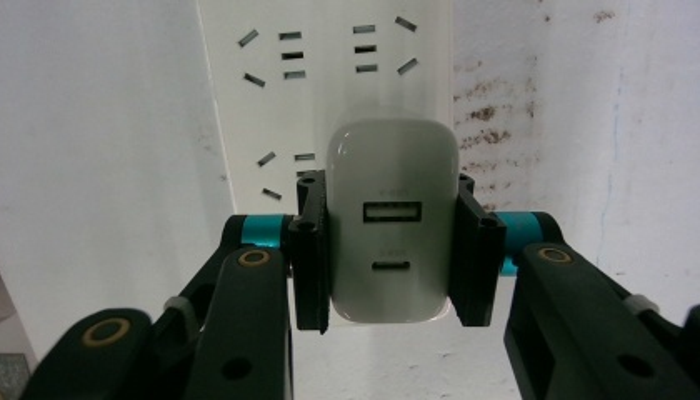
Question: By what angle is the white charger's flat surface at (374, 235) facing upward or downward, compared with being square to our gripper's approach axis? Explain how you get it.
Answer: Normal (right, down, forward): x=0.00, y=0.25, z=-0.97
Fingers: x=-0.01, y=-0.31, z=0.95
Result: 4° up

